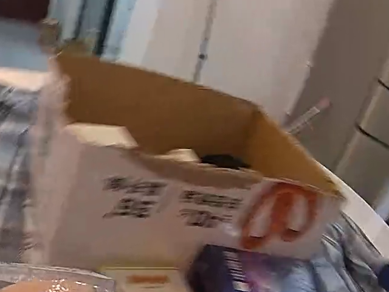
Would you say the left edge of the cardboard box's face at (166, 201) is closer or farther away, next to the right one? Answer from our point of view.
Closer
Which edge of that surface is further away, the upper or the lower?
Lower
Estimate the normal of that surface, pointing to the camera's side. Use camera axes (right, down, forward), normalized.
x=0.39, y=0.48, z=-0.79
